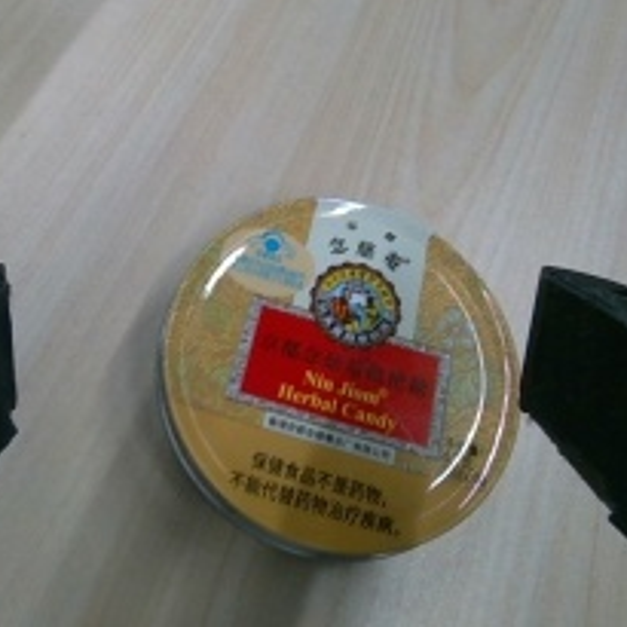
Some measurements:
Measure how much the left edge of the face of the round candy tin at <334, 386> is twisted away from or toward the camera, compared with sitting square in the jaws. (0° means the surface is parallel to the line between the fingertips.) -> 5° toward
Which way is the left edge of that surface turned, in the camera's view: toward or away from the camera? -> toward
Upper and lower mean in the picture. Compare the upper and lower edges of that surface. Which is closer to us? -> lower
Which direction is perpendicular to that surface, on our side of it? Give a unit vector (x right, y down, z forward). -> x=0.23, y=-0.33, z=-0.92
